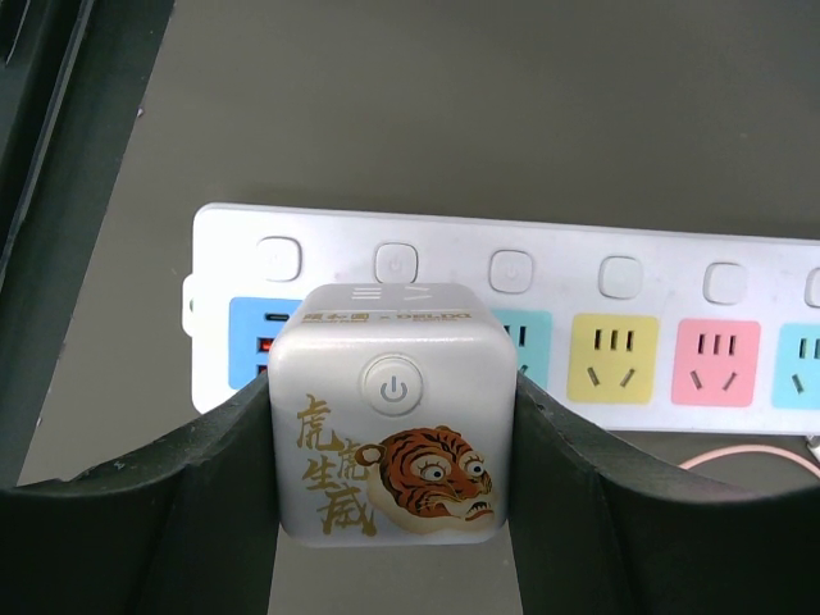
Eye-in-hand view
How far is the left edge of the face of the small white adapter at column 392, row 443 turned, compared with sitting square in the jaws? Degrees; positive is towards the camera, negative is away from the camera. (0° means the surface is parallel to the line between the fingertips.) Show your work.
Normal (right, down, forward): (0.05, 0.12, -0.99)
Line between the fingertips: (1.00, 0.01, 0.01)
Result: 2
